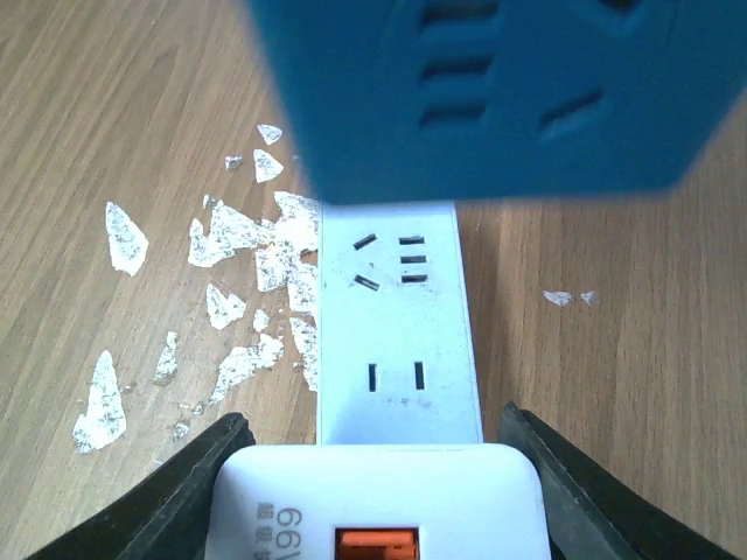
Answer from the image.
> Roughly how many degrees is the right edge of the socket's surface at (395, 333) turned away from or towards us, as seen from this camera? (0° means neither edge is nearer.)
Towards by 1 deg.
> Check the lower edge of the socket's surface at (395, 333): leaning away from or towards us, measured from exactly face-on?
Towards.
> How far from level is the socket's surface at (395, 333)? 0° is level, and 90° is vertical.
1 deg.
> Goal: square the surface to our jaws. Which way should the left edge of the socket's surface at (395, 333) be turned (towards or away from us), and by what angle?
Turn it towards us by 3 deg.
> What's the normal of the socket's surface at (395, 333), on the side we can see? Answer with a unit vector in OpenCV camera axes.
(-0.06, -0.38, -0.92)
